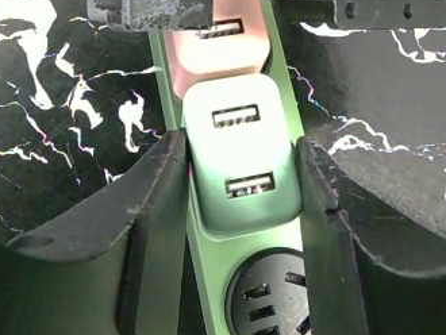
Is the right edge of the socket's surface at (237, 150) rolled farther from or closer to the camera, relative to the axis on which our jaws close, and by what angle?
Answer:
6° farther.
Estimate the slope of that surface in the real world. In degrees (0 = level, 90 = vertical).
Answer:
5°.
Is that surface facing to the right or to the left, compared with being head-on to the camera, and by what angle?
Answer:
4° right.
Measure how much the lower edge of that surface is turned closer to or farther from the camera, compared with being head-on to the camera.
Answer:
10° closer.
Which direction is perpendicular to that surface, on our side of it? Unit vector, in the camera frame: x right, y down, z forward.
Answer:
x=0.05, y=-0.14, z=-0.99
